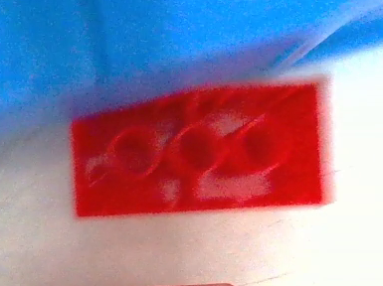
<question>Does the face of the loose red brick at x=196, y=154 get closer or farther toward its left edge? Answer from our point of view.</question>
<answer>closer</answer>
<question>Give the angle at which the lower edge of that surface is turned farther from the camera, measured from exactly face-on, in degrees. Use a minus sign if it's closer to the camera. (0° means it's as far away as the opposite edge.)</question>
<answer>-3</answer>
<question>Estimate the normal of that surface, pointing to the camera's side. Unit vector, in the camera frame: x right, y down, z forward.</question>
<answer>(0.21, -0.08, -0.98)</answer>
